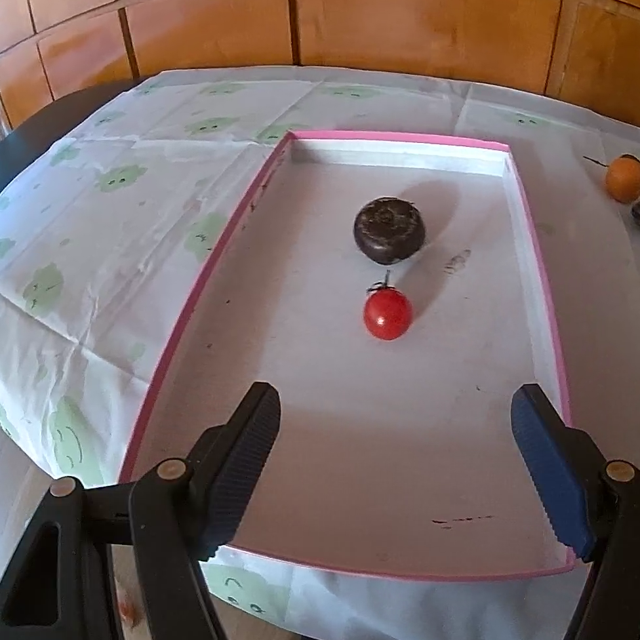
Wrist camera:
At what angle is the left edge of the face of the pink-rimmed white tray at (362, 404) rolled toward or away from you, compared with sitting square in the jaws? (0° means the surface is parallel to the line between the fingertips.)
Toward me by 1°.
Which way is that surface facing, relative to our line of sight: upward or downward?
Upward.
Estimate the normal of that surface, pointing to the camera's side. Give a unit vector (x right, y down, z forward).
[-0.11, -0.59, -0.80]
